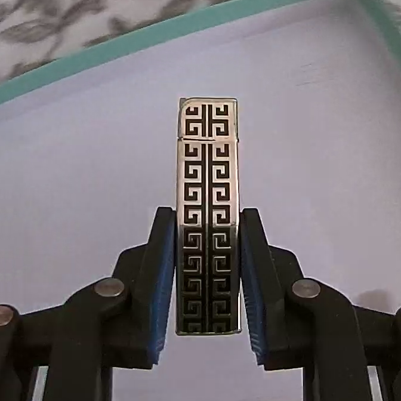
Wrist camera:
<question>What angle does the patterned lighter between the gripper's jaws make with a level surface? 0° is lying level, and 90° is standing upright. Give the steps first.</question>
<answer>Ends: upper (207, 98); lower (208, 334)
Axis, lower to upper (right, down, forward): x=0.00, y=-0.98, z=0.17
Up: x=-0.15, y=-0.24, z=-0.96
Result: 4°</answer>
